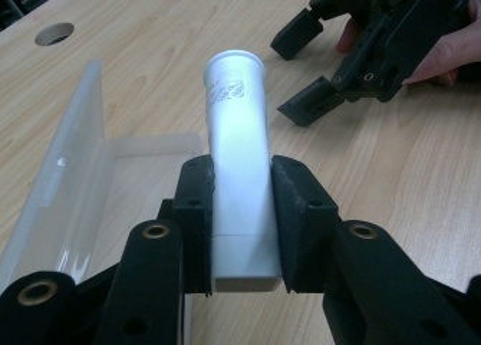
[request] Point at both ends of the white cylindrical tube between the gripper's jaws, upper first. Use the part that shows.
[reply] [232, 50] and [246, 291]
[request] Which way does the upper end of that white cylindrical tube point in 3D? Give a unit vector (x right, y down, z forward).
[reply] [-0.05, -0.88, 0.46]
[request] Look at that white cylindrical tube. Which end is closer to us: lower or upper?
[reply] Lower
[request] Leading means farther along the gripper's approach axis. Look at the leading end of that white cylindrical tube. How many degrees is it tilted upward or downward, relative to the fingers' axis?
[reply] Up by 45°
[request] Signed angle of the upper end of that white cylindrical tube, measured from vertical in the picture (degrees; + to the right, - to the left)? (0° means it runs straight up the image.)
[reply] -3
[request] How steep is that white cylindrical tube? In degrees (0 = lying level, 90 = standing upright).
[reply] 7°
